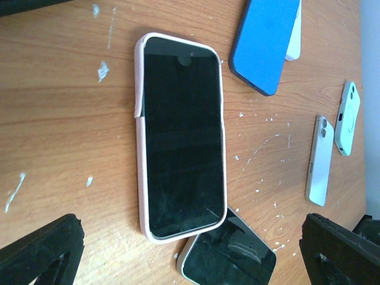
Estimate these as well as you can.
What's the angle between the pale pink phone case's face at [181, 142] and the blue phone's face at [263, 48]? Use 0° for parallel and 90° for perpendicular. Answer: 8°
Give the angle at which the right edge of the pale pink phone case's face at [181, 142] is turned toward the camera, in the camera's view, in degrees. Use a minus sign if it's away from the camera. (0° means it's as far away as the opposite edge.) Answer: -38
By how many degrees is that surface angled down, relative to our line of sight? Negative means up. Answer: 0
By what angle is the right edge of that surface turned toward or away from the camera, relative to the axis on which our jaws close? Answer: away from the camera by 41°
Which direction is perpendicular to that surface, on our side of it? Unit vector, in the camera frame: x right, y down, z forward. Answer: x=0.65, y=0.00, z=-0.76
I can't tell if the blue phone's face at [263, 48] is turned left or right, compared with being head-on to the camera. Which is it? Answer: right
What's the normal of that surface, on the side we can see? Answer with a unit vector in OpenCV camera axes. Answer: x=0.53, y=0.01, z=-0.85
